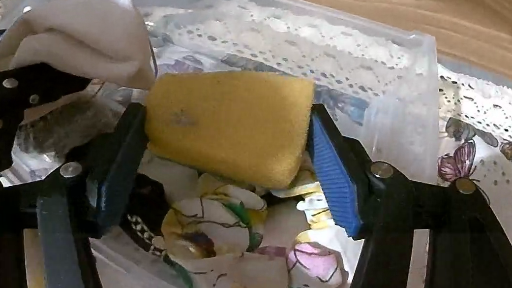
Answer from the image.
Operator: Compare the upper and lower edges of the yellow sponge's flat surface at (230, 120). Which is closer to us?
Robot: The lower edge
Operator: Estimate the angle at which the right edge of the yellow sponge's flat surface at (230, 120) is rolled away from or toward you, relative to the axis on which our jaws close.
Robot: Toward me by 8°
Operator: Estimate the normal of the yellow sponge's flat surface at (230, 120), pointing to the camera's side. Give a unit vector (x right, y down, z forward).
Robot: (-0.05, -0.25, -0.97)
